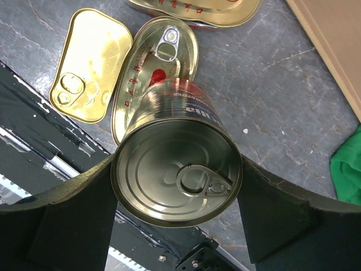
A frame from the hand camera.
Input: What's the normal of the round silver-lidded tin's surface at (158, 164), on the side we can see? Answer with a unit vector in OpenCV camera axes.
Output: (0.06, 0.37, -0.93)
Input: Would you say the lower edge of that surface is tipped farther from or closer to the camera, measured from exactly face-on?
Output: Farther
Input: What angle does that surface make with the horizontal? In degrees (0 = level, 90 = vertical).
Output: 4°
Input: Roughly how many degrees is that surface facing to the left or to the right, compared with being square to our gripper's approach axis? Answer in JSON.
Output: {"direction": "right", "degrees": 3}
